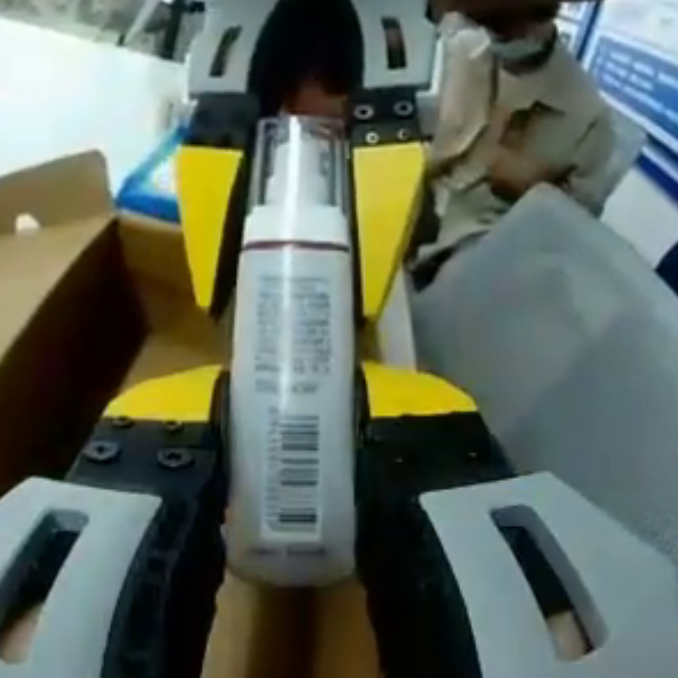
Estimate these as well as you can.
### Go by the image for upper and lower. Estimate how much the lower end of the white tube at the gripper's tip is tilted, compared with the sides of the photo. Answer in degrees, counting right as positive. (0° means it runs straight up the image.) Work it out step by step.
Ends: lower <289, 585>; upper <300, 118>
Result: -1

